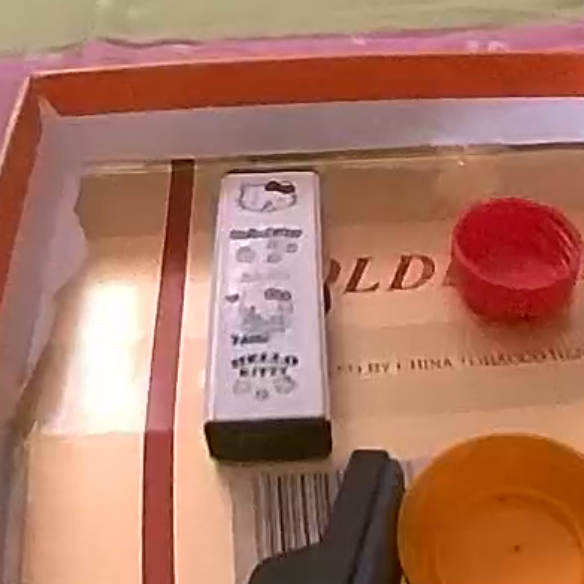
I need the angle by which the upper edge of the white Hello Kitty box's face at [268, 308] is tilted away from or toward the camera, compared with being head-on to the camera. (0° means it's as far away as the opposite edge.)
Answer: 44 degrees away
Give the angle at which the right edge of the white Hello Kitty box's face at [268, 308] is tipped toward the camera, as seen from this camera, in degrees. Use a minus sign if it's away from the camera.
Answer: 4
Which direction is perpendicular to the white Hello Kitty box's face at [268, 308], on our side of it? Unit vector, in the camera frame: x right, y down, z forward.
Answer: [-0.04, -0.70, -0.71]
